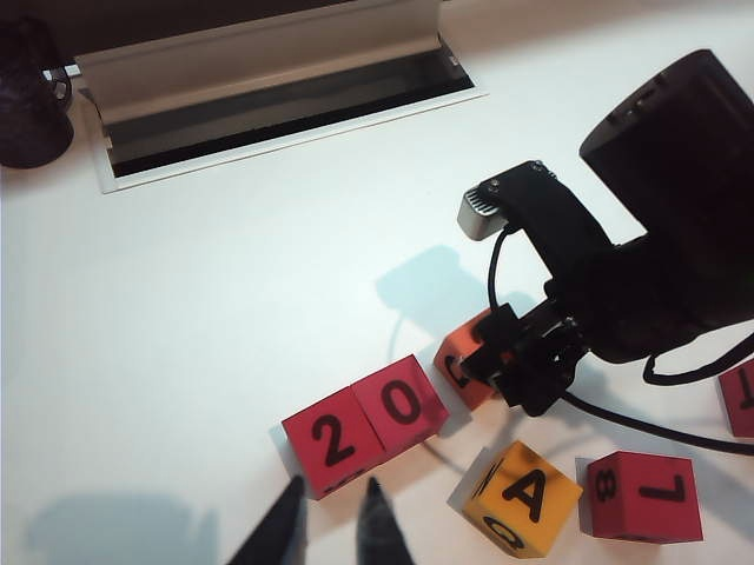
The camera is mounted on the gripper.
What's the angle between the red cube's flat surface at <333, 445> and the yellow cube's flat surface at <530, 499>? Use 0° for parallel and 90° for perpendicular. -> 1 degree
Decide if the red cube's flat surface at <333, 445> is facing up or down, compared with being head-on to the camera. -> up
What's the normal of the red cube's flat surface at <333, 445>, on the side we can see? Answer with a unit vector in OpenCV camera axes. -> x=0.06, y=-0.46, z=-0.88
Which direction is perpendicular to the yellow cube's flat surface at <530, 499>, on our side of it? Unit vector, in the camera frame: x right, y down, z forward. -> x=0.06, y=-0.48, z=-0.88
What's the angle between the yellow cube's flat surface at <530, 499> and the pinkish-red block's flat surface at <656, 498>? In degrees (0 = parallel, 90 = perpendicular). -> 1 degree
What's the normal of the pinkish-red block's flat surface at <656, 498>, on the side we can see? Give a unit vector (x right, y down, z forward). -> x=0.05, y=-0.46, z=-0.88
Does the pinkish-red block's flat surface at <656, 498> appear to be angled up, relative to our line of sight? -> yes
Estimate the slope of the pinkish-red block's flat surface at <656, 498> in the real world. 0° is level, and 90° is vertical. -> 1 degree
